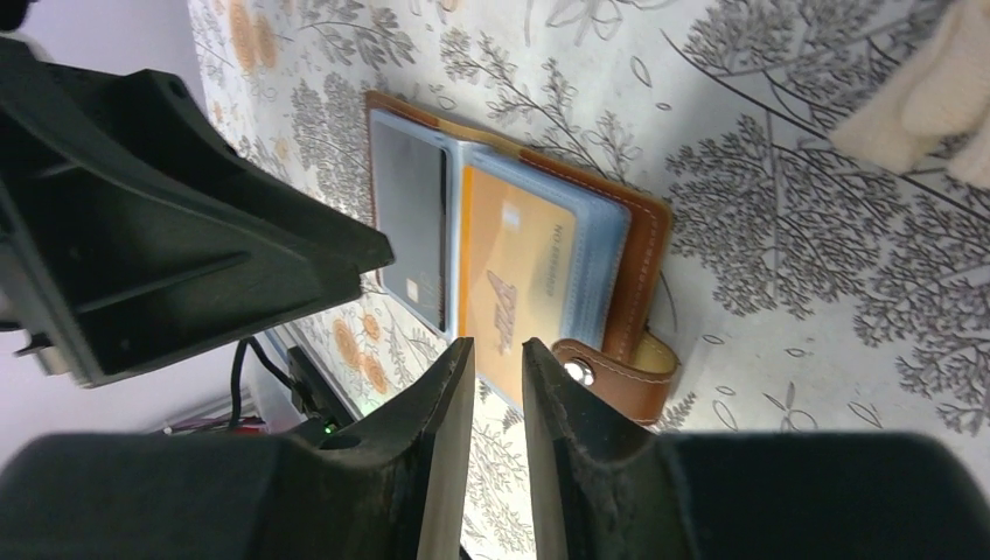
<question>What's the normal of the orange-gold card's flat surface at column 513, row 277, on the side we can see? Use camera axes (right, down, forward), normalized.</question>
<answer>x=-0.75, y=0.29, z=-0.59</answer>
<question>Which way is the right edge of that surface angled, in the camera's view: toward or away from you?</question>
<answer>toward</answer>
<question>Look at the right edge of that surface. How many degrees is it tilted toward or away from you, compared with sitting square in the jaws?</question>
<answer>48 degrees toward</answer>
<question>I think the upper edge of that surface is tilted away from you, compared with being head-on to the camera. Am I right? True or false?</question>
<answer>false</answer>
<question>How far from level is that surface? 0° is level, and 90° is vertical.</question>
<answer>0 degrees</answer>
